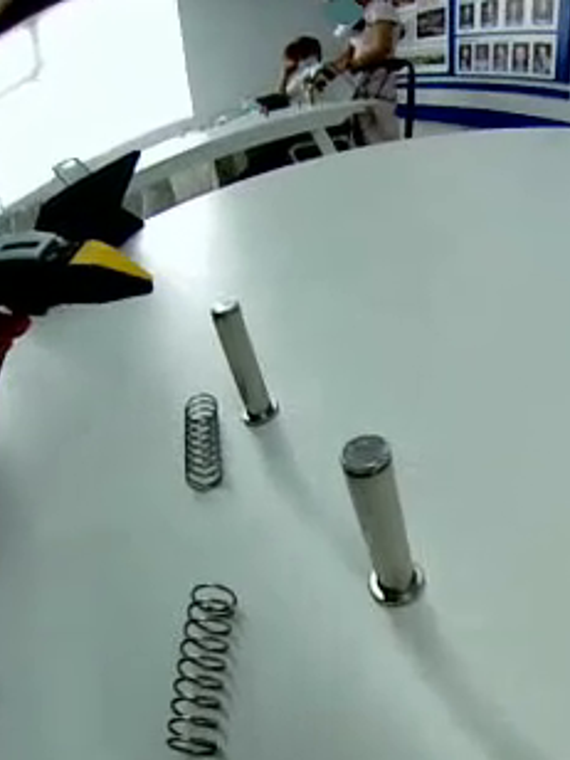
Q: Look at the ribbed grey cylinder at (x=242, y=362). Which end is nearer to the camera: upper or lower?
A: The upper end.
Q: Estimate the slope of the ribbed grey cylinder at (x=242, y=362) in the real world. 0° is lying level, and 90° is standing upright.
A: 89 degrees.
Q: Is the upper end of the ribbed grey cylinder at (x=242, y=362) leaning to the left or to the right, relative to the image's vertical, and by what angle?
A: To the left by 20 degrees.
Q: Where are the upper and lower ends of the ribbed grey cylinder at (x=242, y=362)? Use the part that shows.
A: (x=222, y=301) and (x=265, y=422)
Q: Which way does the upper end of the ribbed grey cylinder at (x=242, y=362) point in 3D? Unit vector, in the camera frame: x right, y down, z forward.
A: [-0.27, -0.79, -0.55]
